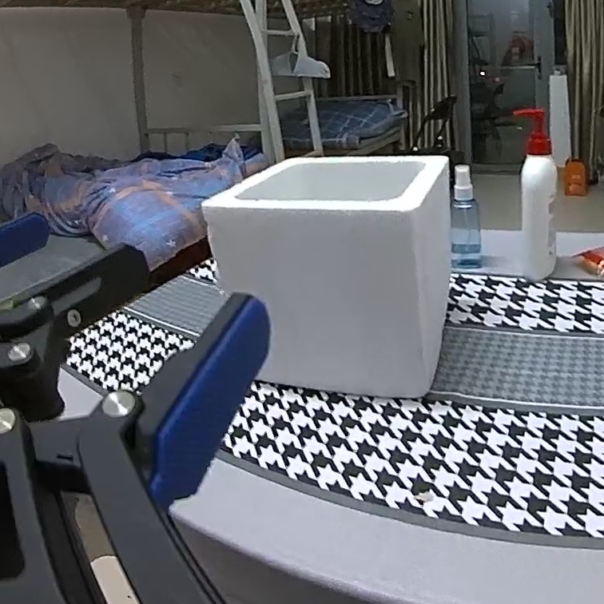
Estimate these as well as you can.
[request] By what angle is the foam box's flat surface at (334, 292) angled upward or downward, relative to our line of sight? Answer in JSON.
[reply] {"direction": "down", "degrees": 28}
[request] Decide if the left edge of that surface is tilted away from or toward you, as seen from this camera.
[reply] Away
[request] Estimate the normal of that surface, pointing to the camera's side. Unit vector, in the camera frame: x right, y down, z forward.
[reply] (-0.38, 0.46, -0.80)
